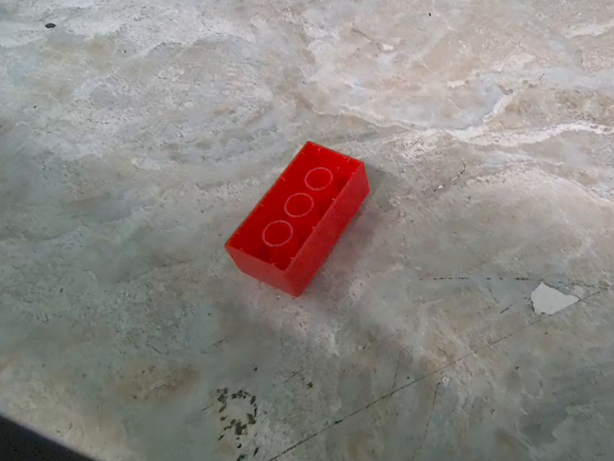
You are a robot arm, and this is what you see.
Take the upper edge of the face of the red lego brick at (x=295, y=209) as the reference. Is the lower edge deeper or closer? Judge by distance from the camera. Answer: Closer.
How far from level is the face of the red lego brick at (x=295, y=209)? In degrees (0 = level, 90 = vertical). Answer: 4°.
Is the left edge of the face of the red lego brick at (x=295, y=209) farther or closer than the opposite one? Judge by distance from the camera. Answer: Farther.
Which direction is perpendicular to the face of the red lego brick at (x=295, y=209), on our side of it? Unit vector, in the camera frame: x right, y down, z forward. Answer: x=-0.17, y=-0.56, z=-0.81
